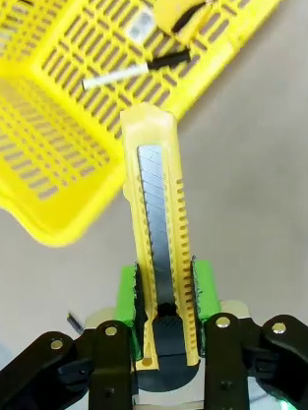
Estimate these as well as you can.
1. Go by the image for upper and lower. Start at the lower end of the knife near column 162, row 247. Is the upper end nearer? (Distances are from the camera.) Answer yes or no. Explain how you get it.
Ends: upper column 145, row 103; lower column 178, row 390
Axis, lower to upper (right, down, forward): x=-0.11, y=-0.96, z=-0.24
Result: yes
